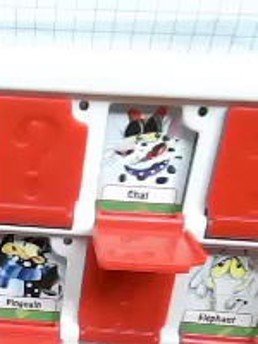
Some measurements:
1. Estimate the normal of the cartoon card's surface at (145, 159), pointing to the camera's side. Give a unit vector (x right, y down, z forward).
(0.11, 0.26, -0.96)
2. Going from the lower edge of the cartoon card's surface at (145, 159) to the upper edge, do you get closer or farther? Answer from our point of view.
closer
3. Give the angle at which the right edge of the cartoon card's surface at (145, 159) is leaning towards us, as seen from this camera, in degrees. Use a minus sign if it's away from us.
-8
